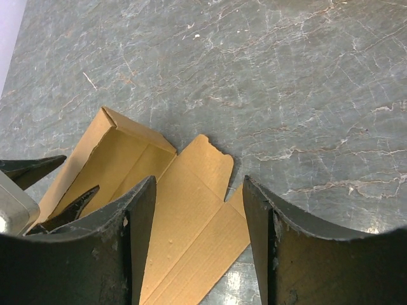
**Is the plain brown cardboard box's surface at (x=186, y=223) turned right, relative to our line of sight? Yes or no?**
no

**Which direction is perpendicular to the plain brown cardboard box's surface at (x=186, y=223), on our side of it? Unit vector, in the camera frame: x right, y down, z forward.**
x=-0.47, y=-0.20, z=-0.86

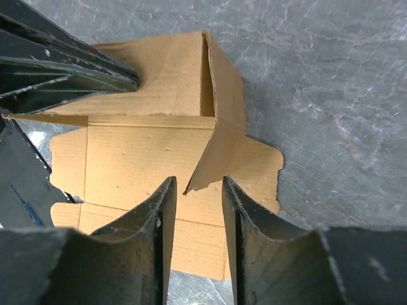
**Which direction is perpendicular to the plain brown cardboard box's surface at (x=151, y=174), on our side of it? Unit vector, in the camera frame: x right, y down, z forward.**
x=-0.35, y=0.00, z=-0.94

